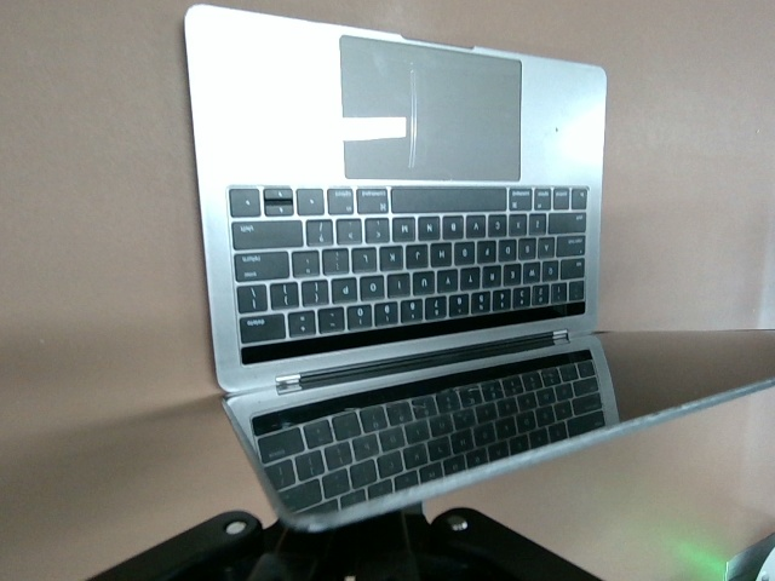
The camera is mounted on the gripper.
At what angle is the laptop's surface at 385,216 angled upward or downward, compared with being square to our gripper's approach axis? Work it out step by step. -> Normal (right, down, forward): (0.41, 0.13, -0.90)
Fingers: (0.01, -0.08, 1.00)
Result: Down by 5°
